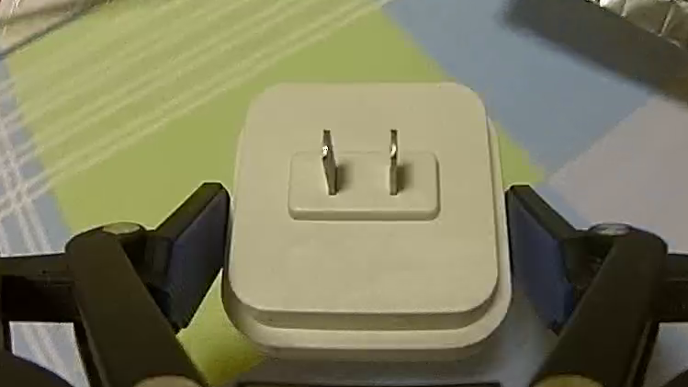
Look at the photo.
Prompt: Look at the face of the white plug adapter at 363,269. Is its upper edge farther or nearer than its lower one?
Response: farther

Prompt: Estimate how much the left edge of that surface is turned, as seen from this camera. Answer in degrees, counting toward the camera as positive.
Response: -4

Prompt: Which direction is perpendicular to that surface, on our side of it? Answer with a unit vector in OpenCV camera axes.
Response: (-0.10, -0.45, -0.89)

